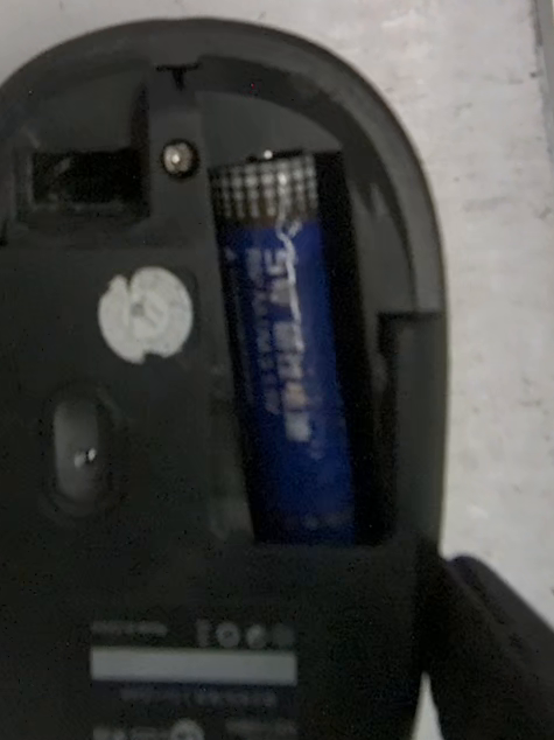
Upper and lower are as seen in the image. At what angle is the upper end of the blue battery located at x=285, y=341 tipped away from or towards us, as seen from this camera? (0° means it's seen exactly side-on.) Towards by 8 degrees
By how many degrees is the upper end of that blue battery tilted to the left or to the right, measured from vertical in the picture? Left by 6 degrees
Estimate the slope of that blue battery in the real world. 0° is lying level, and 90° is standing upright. 2 degrees
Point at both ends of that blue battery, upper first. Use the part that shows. x=266, y=157 and x=306, y=544
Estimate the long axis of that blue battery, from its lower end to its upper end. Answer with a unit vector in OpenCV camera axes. (-0.08, -0.98, -0.16)
